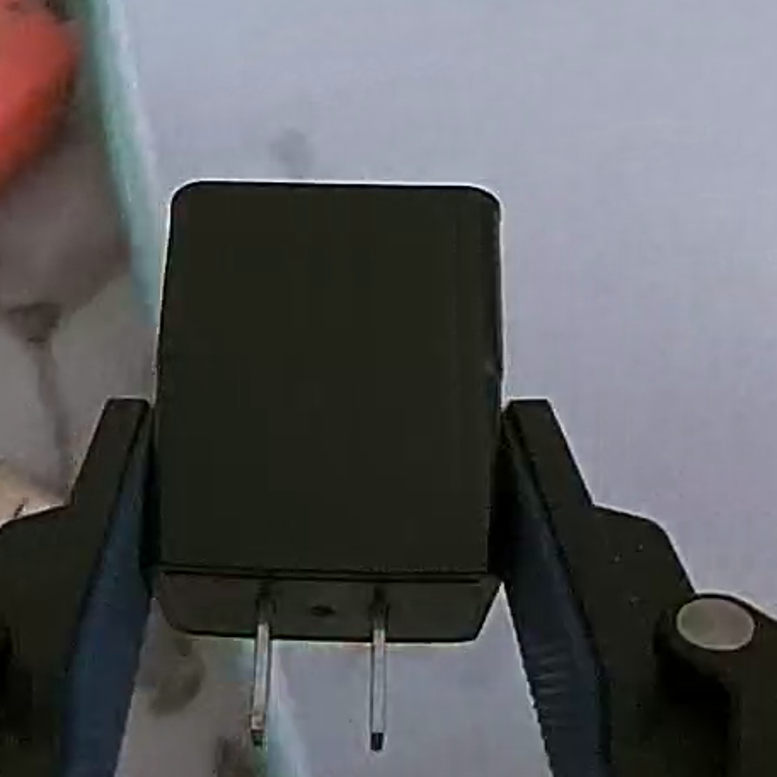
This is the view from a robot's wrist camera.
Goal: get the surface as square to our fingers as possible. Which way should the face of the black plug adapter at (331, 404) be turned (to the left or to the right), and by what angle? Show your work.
Normal (right, down, forward): (0.03, -0.29, -0.96)
Fingers: (-0.07, -0.46, 0.88)
Result: turn it right by 4°
